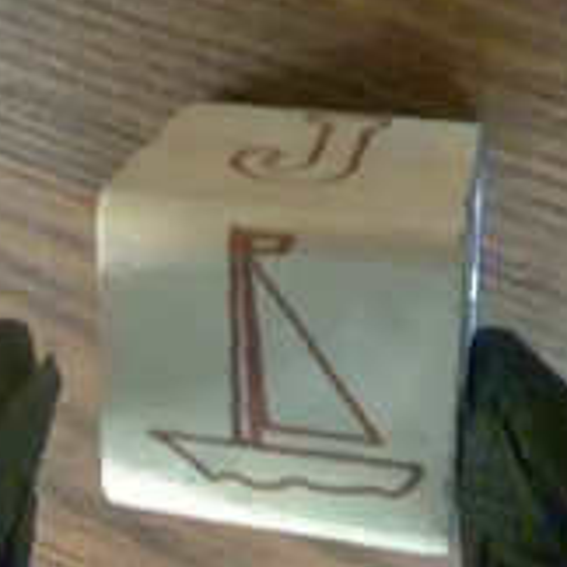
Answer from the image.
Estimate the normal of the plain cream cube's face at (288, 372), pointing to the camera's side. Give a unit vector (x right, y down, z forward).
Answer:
x=-0.24, y=0.40, z=-0.89
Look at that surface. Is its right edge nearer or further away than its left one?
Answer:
Nearer
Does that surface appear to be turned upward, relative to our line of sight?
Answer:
No
